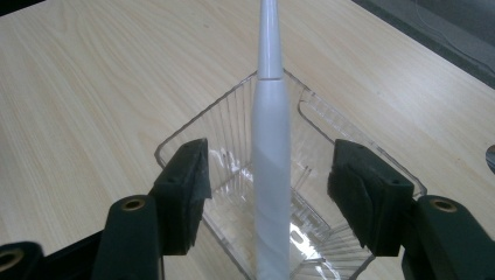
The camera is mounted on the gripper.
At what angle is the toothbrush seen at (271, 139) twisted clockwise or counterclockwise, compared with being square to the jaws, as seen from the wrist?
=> CCW by 2°
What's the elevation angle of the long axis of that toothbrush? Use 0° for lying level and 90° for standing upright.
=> 38°
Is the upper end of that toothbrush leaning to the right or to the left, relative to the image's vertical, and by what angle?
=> Left by 1°
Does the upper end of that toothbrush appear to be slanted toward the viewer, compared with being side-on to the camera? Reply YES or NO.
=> YES
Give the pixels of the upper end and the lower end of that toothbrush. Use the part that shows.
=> (268, 0) and (274, 279)
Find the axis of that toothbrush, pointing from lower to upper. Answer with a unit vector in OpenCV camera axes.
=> [-0.04, -0.98, -0.18]
